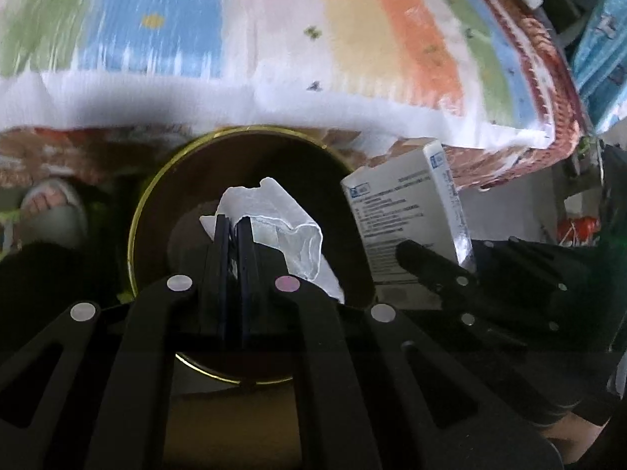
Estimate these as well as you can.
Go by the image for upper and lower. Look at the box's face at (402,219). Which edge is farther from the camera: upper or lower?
Lower
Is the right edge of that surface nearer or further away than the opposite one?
Nearer
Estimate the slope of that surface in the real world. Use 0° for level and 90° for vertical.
77 degrees
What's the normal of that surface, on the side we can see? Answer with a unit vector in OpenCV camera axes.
[-0.68, 0.37, -0.63]
